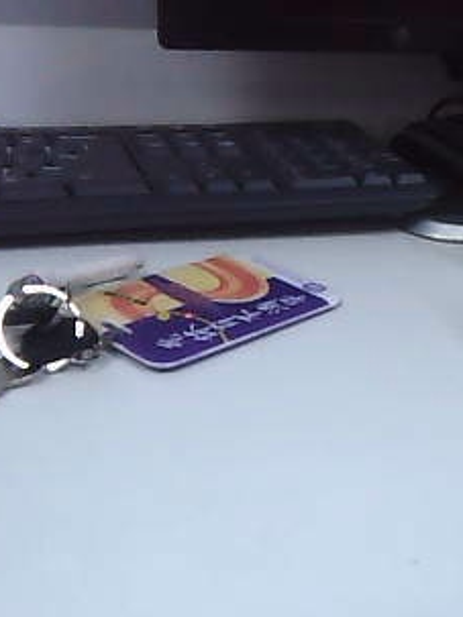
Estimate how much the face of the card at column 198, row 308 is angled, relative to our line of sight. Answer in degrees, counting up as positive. 65
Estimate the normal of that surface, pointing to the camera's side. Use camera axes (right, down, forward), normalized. (0.06, -0.91, -0.42)
